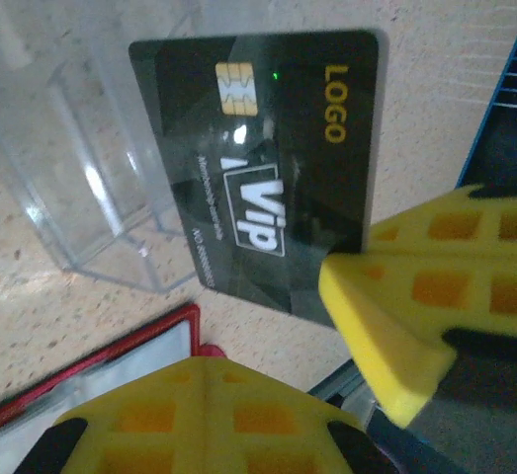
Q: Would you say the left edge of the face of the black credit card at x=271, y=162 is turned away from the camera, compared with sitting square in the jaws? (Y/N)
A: Y
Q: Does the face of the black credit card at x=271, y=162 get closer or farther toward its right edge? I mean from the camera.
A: closer
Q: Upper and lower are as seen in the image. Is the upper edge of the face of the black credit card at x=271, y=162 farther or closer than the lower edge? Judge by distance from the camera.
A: closer
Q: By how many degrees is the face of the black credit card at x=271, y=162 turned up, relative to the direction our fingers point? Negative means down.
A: -18
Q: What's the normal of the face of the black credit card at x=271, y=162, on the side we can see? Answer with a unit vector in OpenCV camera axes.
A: x=-0.42, y=0.62, z=-0.67
